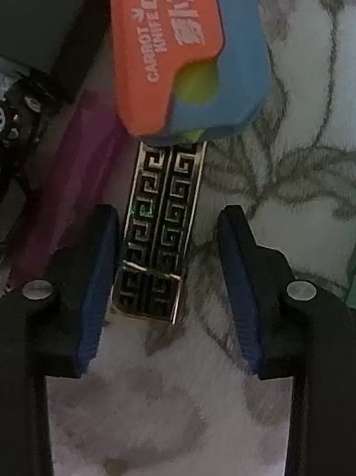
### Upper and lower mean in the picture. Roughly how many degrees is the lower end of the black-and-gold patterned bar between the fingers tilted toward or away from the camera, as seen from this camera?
away from the camera by 6°

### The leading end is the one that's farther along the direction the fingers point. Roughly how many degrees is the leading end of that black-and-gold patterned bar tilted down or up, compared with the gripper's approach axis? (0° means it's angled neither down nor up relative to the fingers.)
up by 64°

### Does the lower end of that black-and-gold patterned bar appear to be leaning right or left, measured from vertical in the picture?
left

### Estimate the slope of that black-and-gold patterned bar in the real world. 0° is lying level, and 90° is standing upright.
1°

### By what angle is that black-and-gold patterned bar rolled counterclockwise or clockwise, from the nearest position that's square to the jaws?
clockwise by 9°

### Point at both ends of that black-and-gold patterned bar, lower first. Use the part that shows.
(143, 320) and (172, 137)

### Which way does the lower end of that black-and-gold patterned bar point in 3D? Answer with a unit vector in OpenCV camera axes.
(-0.15, 0.98, 0.11)

